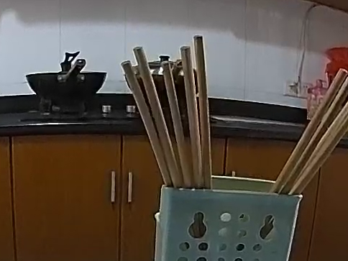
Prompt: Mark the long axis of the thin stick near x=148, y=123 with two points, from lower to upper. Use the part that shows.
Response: x=169, y=187 and x=125, y=61

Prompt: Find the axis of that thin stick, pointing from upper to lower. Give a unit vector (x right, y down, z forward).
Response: (0.26, 0.87, 0.42)

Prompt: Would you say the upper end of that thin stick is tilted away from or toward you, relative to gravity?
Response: Toward.

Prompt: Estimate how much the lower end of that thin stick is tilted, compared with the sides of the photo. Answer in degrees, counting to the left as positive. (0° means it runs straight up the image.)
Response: -19

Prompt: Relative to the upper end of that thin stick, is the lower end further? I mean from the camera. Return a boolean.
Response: True

